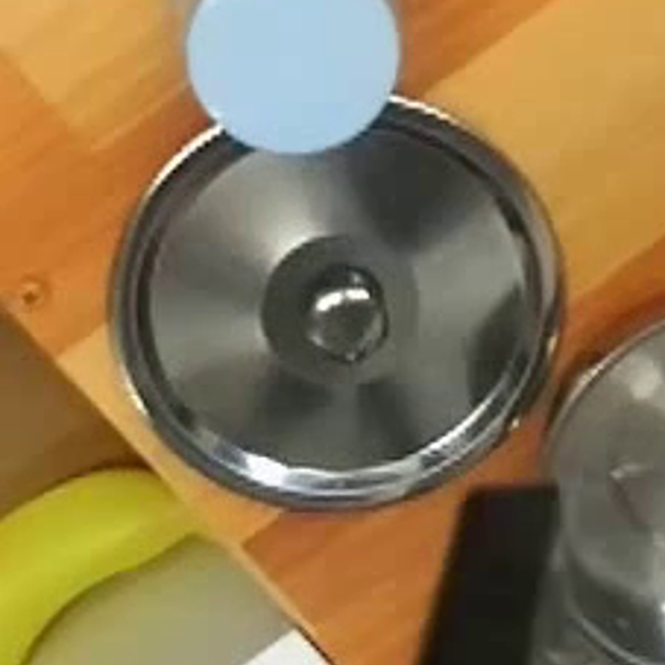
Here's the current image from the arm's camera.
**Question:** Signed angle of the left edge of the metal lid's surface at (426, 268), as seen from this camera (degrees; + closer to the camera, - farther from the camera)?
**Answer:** 2

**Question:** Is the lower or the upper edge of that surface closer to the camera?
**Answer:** upper

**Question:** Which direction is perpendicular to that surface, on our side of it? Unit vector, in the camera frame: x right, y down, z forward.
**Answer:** x=0.00, y=0.33, z=-0.94

